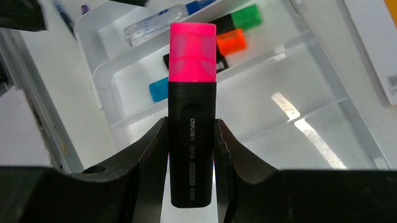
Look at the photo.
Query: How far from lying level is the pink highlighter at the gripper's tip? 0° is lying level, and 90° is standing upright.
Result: 12 deg.
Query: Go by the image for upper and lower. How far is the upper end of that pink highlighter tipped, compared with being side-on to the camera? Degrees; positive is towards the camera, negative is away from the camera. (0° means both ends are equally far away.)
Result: 9
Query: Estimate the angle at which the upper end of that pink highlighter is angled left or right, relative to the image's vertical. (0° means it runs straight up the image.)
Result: 0 deg.
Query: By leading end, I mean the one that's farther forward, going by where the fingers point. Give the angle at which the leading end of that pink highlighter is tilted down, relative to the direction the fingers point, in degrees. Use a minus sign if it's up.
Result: -43
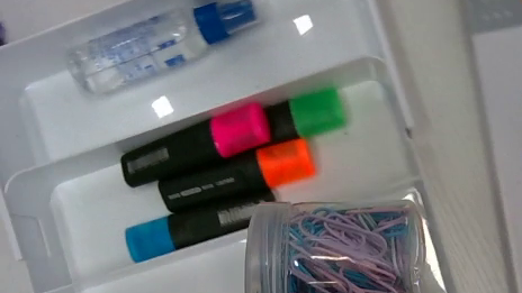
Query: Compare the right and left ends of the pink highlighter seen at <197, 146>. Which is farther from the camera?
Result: Left.
